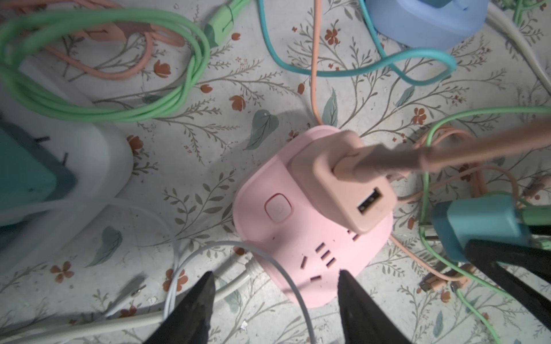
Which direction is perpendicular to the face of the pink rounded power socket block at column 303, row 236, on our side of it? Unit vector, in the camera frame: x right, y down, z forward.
[0.20, 0.00, -0.98]
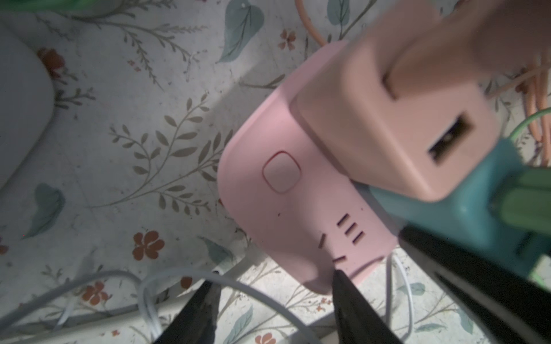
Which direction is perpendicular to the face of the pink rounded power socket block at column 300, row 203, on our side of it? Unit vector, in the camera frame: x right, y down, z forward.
[0.17, 0.15, -0.97]
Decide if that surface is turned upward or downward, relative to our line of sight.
down
